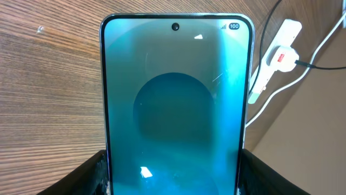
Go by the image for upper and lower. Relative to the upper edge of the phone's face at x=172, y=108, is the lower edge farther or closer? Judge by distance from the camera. farther
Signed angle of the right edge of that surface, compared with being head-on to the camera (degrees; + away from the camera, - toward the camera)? -1
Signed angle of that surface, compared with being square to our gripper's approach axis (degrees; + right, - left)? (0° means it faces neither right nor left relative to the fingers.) -1
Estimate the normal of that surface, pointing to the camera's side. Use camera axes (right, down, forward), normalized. x=-0.02, y=0.21, z=-0.98
